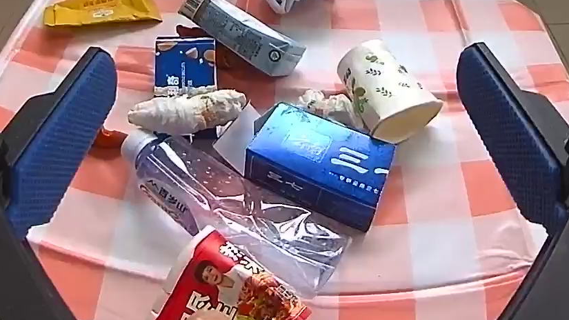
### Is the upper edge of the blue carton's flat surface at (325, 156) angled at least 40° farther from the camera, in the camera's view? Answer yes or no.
No

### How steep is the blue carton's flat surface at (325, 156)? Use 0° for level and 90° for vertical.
2°

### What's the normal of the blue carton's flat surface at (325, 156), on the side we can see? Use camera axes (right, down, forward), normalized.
(0.05, -0.48, -0.88)

